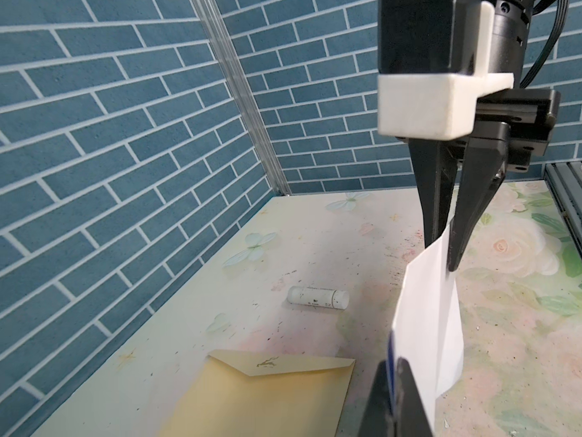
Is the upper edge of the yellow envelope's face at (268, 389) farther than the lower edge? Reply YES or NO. YES
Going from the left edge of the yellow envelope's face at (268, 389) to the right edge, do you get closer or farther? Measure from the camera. closer
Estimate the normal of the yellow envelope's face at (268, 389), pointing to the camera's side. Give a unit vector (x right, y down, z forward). [-0.36, -0.82, -0.45]
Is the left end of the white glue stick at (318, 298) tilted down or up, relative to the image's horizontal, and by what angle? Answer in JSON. {"direction": "up", "degrees": 7}
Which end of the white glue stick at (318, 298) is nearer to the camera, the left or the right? the right end
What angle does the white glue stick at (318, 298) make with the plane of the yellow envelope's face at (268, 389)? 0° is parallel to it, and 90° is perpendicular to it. 1 degree
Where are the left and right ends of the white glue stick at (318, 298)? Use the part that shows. (287, 294) and (348, 301)
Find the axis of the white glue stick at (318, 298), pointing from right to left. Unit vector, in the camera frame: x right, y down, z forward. [-0.79, -0.02, 0.62]
